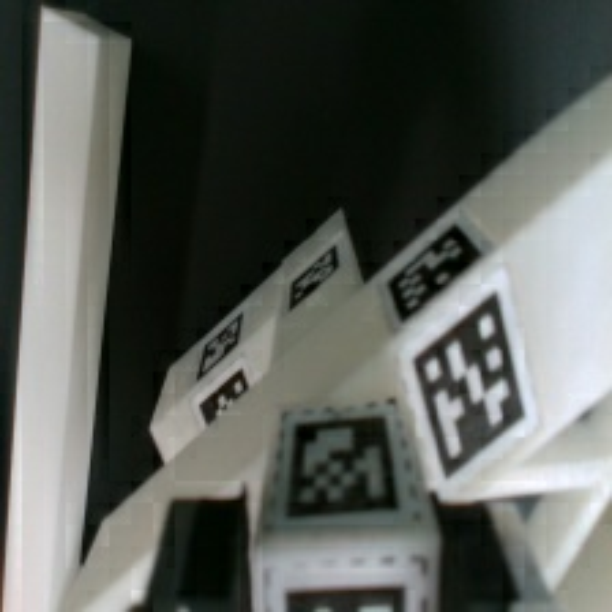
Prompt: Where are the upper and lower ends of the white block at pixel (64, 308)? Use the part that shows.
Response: (88, 20) and (40, 611)

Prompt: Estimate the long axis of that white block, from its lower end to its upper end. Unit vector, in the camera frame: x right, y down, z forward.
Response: (0.28, -0.92, -0.27)

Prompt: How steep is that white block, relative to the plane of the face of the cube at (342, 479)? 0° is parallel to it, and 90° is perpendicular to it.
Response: 72 degrees

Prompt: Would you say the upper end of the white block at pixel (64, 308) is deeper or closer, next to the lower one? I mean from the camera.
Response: closer

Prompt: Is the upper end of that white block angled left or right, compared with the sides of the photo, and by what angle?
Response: 5 degrees right

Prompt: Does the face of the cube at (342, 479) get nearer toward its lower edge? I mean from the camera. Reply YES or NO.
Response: YES

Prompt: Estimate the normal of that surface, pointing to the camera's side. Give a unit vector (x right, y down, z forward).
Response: (-0.02, -0.94, -0.34)

